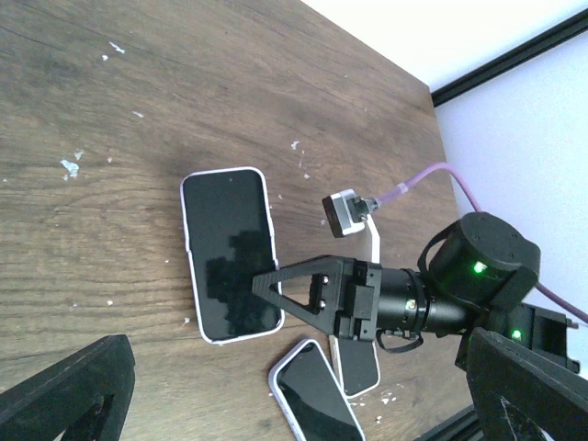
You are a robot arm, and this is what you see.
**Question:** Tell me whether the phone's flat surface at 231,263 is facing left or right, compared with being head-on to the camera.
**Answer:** Right

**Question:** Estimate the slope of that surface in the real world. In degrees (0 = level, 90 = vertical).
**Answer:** 24 degrees

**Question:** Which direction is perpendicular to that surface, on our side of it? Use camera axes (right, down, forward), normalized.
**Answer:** (0.37, -0.07, -0.93)

